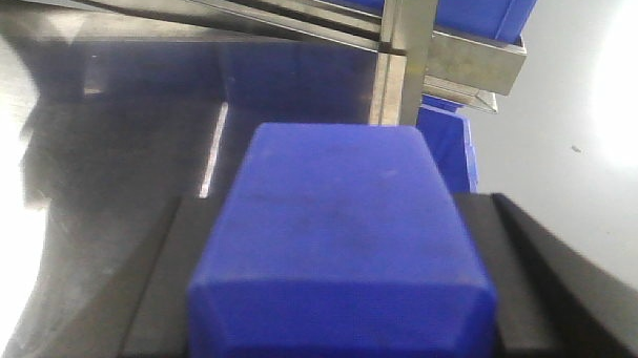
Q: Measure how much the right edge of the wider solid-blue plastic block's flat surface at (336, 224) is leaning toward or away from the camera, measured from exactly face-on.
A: 1 degree toward
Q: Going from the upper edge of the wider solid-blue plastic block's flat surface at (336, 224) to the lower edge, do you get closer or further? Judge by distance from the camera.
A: closer
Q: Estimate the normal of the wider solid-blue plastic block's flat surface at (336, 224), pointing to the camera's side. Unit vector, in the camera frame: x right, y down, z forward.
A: (-0.02, -0.87, -0.49)
